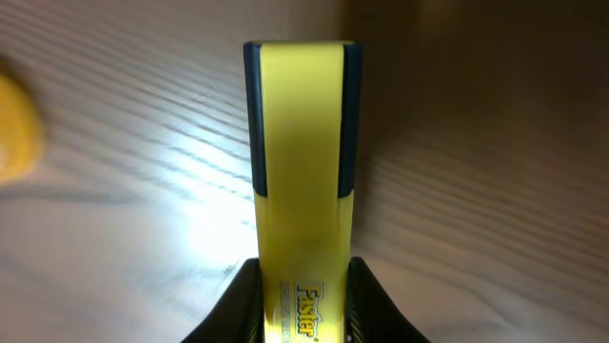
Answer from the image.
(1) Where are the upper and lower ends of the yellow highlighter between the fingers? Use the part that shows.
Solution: (305, 42) and (300, 342)
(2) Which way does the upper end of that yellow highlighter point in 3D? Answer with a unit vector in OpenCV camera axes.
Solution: (0.02, -0.95, -0.31)
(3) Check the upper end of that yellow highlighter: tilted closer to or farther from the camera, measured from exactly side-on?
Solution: closer to the camera
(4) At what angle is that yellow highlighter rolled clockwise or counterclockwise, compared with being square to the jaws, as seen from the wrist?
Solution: 1° clockwise
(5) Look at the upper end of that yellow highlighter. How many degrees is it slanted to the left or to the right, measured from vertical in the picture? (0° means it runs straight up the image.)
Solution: 1° to the right
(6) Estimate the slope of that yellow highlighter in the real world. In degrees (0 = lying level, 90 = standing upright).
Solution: 2°
